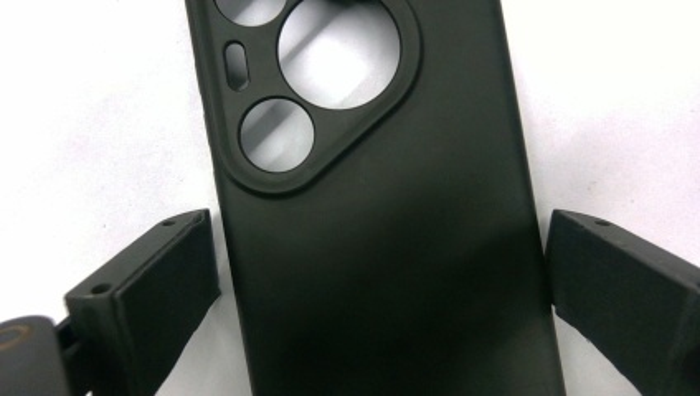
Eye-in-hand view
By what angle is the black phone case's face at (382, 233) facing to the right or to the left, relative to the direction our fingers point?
0°
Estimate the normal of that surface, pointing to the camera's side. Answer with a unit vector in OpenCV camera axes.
x=0.01, y=0.00, z=-1.00
